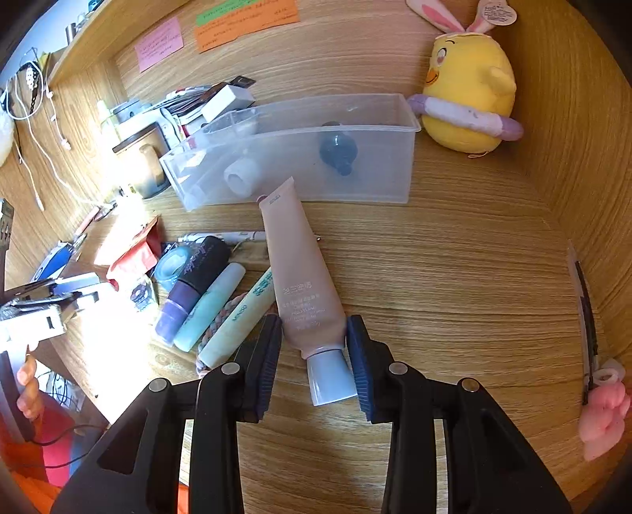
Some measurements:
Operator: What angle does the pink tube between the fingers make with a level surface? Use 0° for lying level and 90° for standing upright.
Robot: 10°
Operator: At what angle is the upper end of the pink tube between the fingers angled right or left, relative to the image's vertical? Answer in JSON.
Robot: {"direction": "left", "degrees": 17}
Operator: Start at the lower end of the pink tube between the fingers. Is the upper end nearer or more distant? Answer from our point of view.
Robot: More distant
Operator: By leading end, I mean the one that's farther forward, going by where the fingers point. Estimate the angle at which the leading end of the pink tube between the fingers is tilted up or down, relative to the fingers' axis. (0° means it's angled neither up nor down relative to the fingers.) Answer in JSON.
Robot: {"direction": "up", "degrees": 41}
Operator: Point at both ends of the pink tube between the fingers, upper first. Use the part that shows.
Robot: <273, 182> and <337, 401>
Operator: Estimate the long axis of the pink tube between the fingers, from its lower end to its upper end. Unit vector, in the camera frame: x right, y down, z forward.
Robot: [-0.28, -0.78, 0.56]
